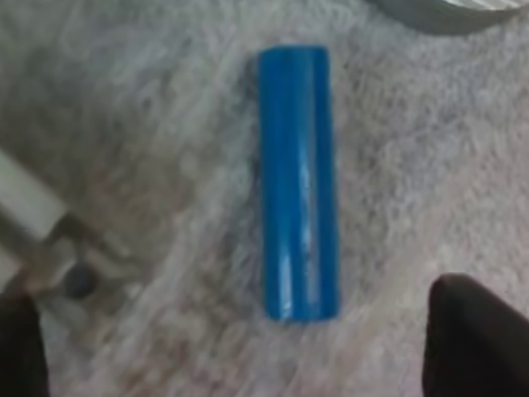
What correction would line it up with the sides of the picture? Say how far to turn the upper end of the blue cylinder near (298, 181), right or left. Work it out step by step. Ends: upper (292, 46); lower (304, 321)
Result: turn it right by 2°
